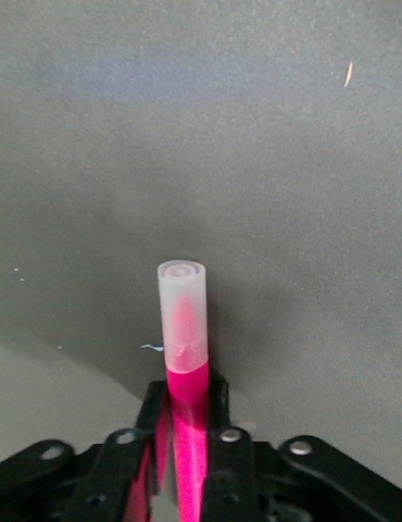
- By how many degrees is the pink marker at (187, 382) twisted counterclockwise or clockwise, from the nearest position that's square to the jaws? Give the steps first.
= Ends: lower (194, 521); upper (181, 260)
Axis, upper to lower (right, down, forward): x=0.03, y=0.94, z=0.34
Fingers: x=0.04, y=-0.08, z=1.00
Result: 0 degrees
